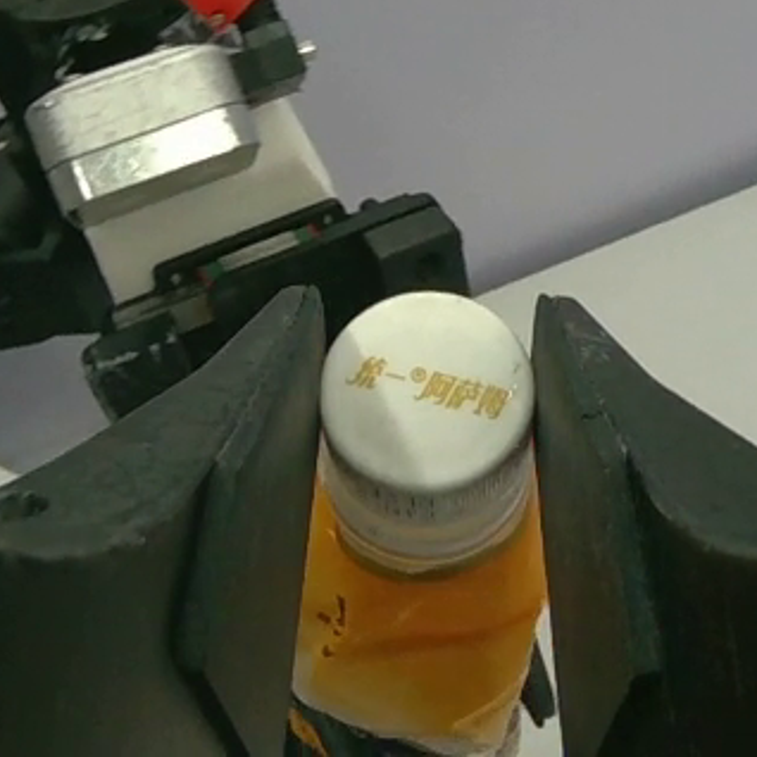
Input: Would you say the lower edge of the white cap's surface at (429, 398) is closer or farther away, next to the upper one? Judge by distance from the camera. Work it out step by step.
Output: Normal (right, down, forward): [-0.02, -0.40, -0.92]
Result: closer
